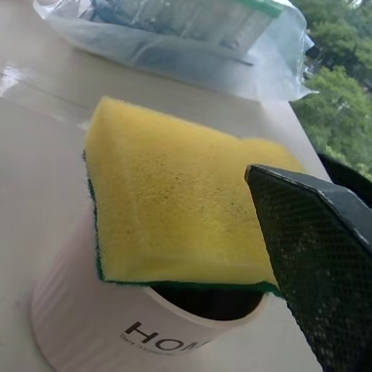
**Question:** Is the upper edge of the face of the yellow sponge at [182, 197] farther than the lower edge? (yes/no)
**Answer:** Yes.

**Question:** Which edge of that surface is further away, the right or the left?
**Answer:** Right.

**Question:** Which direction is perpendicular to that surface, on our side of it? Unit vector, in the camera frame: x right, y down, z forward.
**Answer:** x=0.47, y=-0.54, z=-0.70

